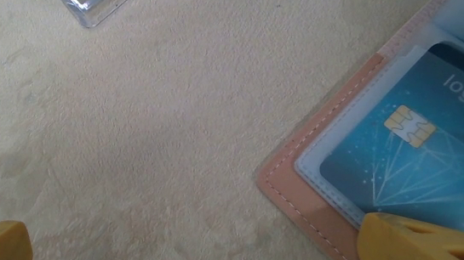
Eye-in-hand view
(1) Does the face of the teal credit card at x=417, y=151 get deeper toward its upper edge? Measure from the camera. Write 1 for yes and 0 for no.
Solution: 1
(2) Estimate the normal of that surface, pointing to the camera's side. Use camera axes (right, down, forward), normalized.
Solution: [-0.17, -0.23, -0.96]
